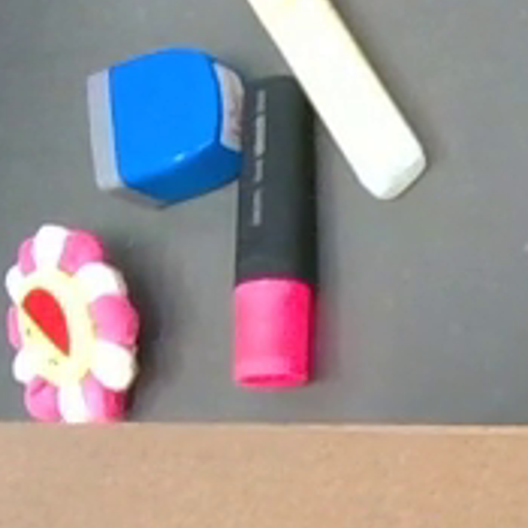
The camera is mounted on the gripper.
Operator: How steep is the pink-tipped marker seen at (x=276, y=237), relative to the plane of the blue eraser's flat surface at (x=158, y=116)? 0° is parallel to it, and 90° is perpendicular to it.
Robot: 3°
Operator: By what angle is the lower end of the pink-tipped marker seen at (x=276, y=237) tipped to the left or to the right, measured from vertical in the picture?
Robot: left by 2°
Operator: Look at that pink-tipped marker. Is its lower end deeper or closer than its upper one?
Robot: closer
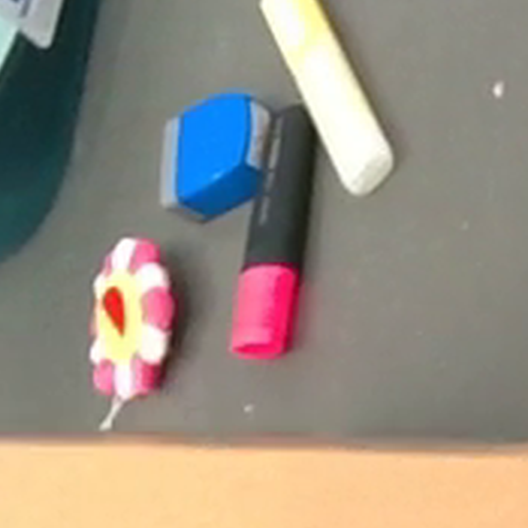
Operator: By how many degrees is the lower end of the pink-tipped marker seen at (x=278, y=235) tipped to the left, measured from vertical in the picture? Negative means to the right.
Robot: 11
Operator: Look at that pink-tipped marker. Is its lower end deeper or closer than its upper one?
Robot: closer
